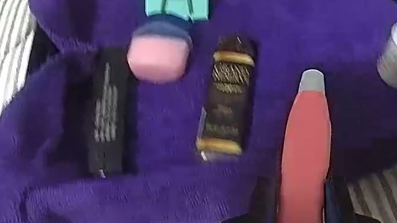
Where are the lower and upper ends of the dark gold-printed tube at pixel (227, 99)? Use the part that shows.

(219, 163) and (238, 35)

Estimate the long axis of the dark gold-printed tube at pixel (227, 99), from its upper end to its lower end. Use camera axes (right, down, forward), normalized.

(-0.16, 0.84, -0.51)

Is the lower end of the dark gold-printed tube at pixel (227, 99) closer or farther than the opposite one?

closer

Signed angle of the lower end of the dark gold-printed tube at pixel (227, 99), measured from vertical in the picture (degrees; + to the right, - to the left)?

-8

